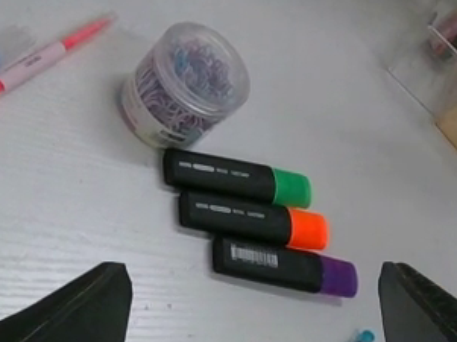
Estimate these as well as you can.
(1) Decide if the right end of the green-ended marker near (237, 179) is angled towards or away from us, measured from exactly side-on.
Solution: away from us
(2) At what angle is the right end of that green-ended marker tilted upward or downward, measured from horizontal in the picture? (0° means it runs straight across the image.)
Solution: 11 degrees downward
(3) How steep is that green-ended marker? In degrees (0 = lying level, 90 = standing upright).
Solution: 4 degrees
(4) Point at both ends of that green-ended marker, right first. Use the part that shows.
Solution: (312, 193) and (160, 165)
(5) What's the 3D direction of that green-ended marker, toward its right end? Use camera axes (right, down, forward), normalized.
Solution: (0.86, 0.16, 0.49)
